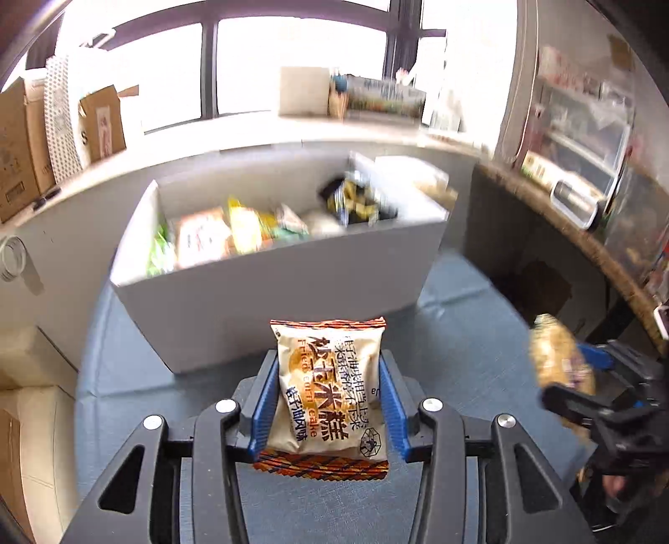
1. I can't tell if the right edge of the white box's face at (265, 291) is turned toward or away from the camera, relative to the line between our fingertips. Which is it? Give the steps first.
Normal (right, down, forward): x=0.41, y=0.62, z=-0.67
Line between the fingertips: x=1.00, y=0.01, z=0.03
Result: away from the camera
